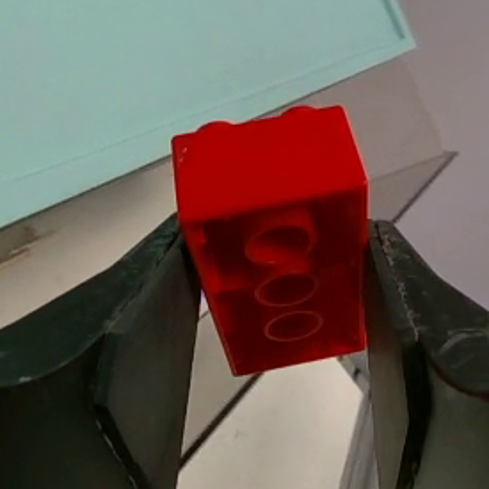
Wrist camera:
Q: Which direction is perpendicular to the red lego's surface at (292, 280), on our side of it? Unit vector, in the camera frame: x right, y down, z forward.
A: [0.12, 0.78, -0.61]
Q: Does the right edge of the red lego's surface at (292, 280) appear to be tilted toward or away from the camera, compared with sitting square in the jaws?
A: Away from the camera.
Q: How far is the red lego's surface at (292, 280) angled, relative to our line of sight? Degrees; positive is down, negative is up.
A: 55
